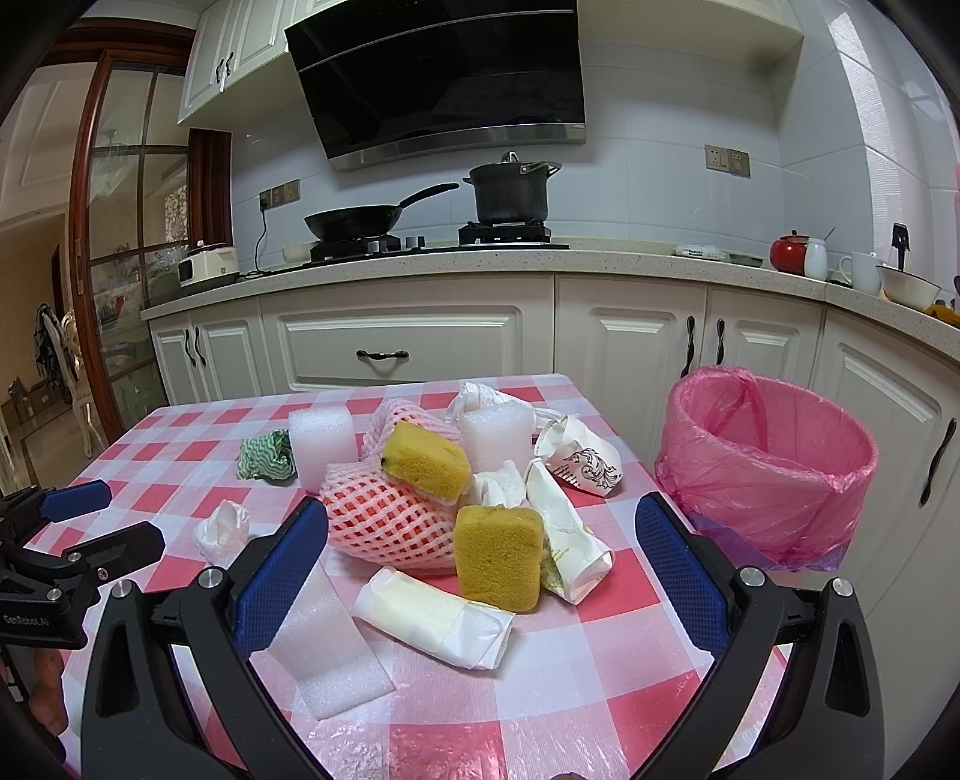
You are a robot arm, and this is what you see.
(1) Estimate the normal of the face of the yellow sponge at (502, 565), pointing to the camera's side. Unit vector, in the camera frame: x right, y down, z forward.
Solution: x=-0.15, y=0.14, z=-0.98
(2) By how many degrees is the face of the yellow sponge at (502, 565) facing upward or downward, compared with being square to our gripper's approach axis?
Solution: 6° upward.
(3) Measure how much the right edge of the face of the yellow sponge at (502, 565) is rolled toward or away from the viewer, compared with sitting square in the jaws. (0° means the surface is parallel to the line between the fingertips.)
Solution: 9° toward the viewer.
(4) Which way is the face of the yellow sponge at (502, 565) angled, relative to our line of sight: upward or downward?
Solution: Downward.
